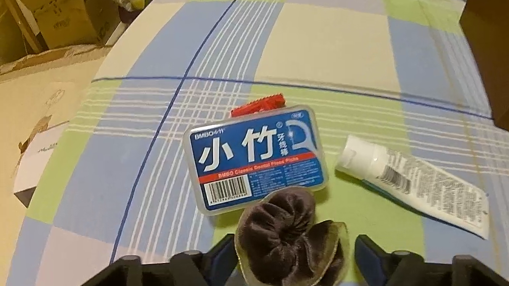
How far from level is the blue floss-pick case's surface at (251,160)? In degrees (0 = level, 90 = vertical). 31°
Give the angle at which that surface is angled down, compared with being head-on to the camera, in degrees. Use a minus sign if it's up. -2
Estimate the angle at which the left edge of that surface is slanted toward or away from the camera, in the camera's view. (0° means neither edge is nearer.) 2° toward the camera
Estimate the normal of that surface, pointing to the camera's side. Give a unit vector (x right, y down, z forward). (0.05, -0.10, -0.99)
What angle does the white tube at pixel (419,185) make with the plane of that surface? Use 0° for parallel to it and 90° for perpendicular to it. 7°
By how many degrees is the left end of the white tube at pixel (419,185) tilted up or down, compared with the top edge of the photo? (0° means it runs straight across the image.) 25° up
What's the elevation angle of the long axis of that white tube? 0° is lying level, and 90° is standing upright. 11°
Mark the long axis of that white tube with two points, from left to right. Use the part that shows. (341,150) and (496,221)
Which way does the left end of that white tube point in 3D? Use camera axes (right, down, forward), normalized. (-0.92, -0.37, 0.12)
